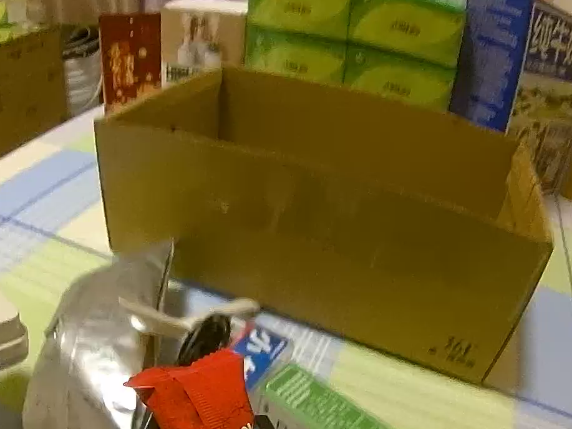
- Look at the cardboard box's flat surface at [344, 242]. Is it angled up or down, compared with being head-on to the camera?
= Down.
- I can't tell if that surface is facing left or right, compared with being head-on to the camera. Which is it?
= Left.
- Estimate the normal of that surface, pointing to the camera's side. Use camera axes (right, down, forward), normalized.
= (-0.36, 0.46, -0.82)
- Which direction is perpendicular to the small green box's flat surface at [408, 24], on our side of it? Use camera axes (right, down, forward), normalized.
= (-0.35, 0.49, -0.80)
